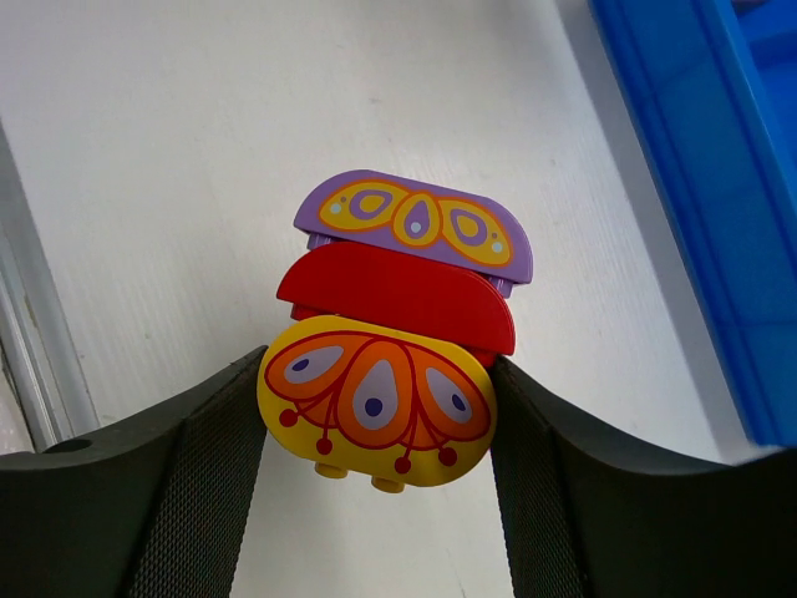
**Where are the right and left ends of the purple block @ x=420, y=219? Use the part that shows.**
x=539, y=251 and x=301, y=189

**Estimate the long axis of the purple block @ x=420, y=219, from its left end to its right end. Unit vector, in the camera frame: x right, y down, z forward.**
[0.96, 0.26, -0.09]

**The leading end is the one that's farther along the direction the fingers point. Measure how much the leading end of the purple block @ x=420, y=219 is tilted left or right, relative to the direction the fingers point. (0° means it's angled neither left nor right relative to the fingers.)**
75° left

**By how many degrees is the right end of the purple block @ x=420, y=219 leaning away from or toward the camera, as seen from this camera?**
5° toward

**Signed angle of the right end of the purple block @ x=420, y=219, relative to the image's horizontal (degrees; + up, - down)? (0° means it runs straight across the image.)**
-15

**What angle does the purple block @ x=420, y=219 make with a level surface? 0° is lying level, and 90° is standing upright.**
14°

